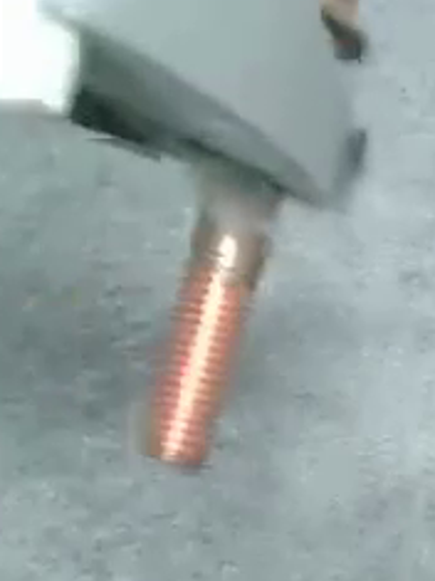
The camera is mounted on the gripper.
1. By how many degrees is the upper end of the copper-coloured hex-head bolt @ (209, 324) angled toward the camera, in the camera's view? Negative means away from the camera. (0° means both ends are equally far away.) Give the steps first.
Ends: upper (248, 184); lower (170, 462)
Axis, lower to upper (right, down, forward): x=0.30, y=-0.95, z=0.04
Result: -1
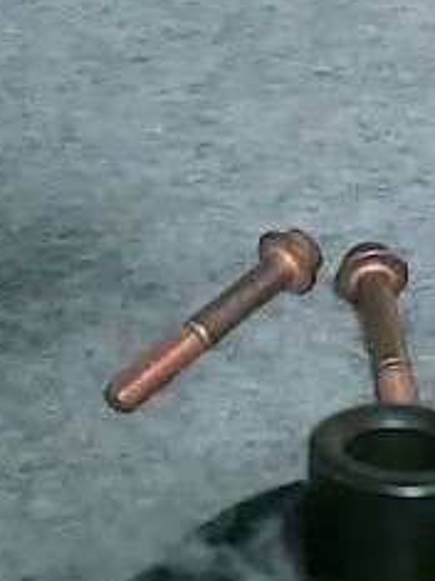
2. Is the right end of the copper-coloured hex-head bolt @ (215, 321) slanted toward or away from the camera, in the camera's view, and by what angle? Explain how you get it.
Ends: right (315, 241); left (109, 404)
Axis, left to right (right, down, forward): x=0.69, y=-0.54, z=0.48
Result: Away from the camera by 28 deg
